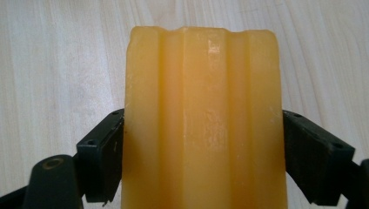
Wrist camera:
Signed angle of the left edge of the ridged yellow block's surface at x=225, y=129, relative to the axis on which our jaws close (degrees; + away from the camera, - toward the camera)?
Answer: -2
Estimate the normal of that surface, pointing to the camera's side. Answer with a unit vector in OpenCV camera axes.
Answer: x=0.05, y=-0.05, z=-1.00
